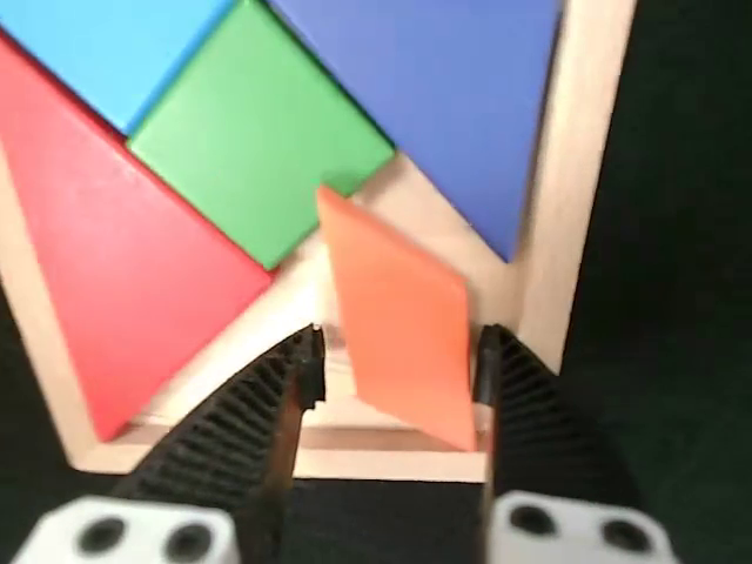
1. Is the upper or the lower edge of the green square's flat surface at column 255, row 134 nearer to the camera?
Upper.
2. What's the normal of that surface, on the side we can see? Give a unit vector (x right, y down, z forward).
x=-0.04, y=0.48, z=-0.88
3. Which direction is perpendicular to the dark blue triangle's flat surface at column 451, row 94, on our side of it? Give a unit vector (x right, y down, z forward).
x=-0.02, y=0.45, z=-0.89
